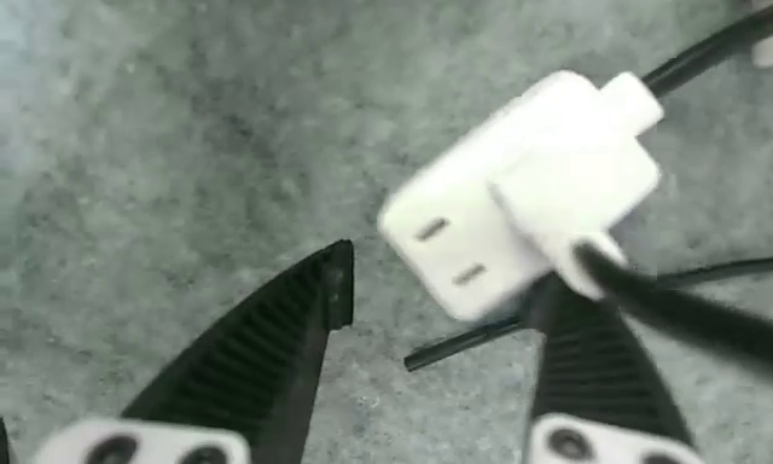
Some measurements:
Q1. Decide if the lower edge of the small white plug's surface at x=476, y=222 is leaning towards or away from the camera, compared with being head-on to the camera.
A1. Away.

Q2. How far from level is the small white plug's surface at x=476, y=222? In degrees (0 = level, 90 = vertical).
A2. 4°.

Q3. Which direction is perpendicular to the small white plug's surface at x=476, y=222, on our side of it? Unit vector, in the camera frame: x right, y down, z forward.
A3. [-0.11, 0.46, -0.88]

